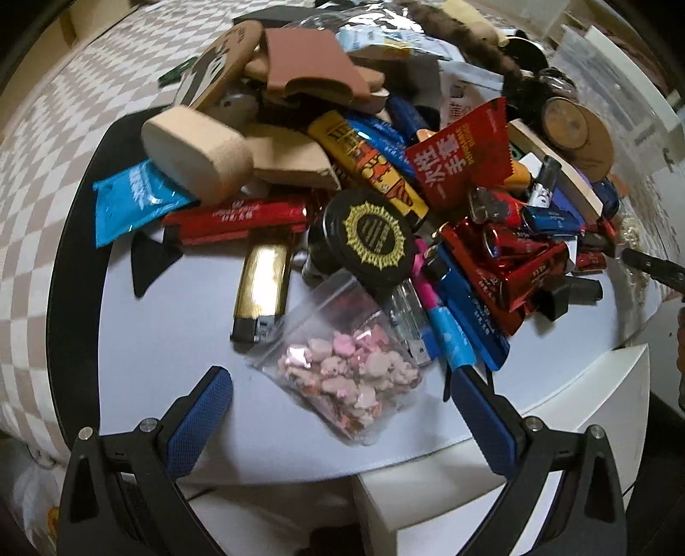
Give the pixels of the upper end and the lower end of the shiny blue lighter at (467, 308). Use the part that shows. (428, 251) and (502, 367)
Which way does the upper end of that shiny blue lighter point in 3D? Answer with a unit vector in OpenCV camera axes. [-0.62, -0.78, 0.01]
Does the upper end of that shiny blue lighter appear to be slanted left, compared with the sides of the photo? Yep.
